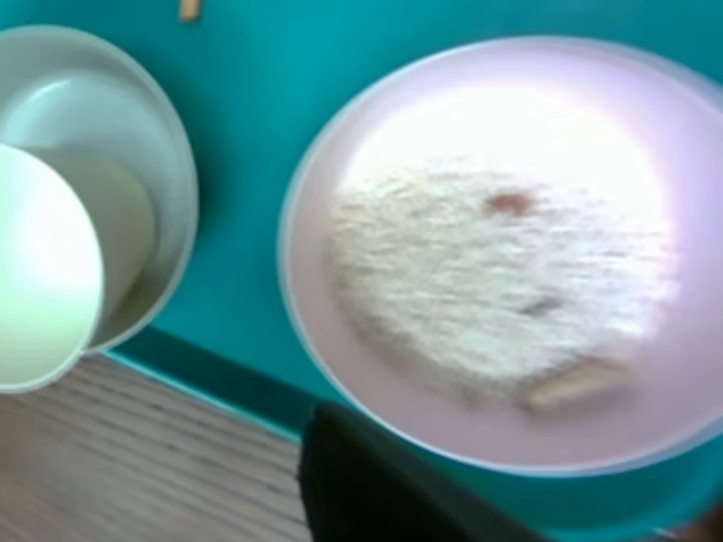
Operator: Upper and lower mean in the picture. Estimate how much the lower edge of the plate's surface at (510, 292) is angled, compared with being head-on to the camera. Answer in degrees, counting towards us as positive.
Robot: -3
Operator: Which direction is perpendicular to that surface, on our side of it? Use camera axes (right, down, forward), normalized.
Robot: x=-0.04, y=0.03, z=-1.00
